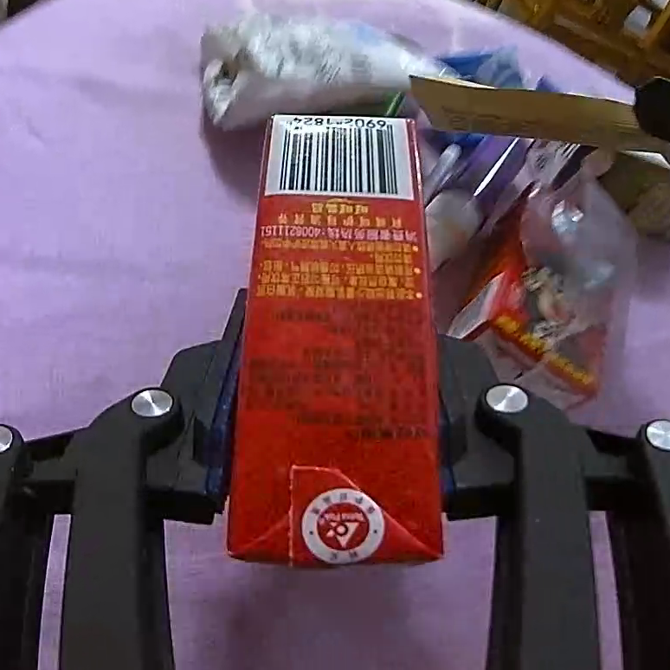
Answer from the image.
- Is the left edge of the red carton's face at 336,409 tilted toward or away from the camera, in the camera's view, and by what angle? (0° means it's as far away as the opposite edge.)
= away by 1 degree
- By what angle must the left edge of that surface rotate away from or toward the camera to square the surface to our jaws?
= turn it toward the camera by 2 degrees
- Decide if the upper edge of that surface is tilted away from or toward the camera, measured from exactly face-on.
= away
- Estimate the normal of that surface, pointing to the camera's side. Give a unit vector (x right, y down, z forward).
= [-0.02, -0.40, -0.92]
